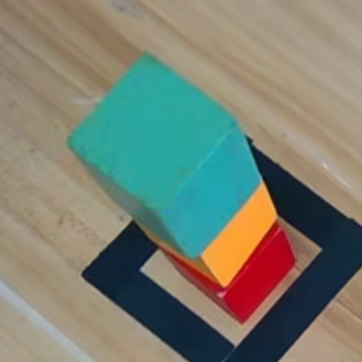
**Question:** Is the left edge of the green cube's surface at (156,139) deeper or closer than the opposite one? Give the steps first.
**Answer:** Normal (right, down, forward): [-0.29, -0.43, -0.86]
Result: Deeper.

